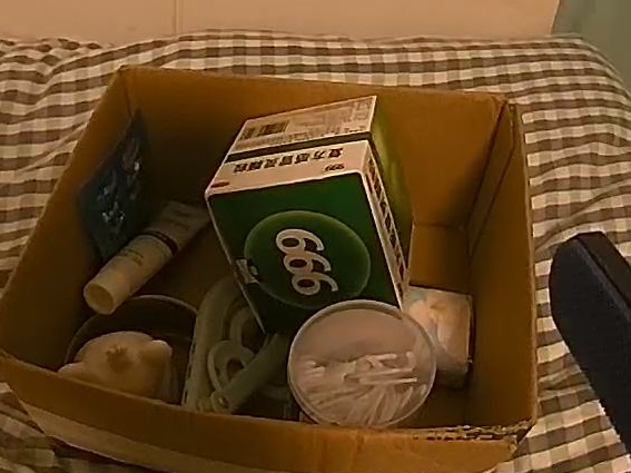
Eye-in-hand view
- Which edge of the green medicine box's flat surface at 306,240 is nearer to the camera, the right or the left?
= The right edge.
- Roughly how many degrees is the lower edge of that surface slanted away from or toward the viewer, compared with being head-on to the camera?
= Away from the viewer by 37 degrees.
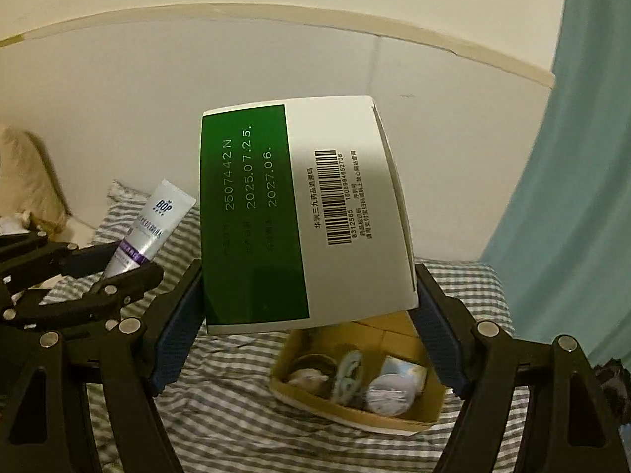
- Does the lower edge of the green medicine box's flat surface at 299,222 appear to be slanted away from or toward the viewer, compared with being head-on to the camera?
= Toward the viewer.
